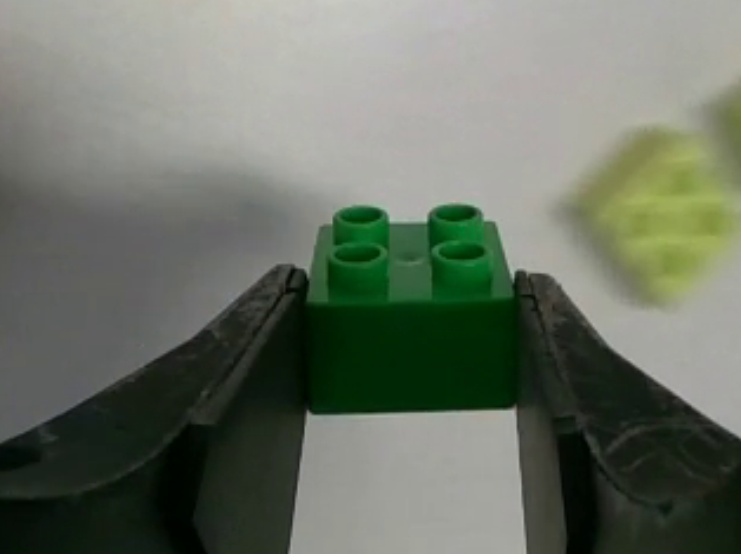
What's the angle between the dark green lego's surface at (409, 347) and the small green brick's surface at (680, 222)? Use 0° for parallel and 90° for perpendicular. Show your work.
Normal (right, down, forward): x=0.00, y=0.37, z=-0.93
Other normal: x=0.27, y=0.36, z=-0.89
Result: 16°
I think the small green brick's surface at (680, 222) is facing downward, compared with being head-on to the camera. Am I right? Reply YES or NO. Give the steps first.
Normal (right, down, forward): x=0.27, y=0.36, z=-0.89
Result: YES
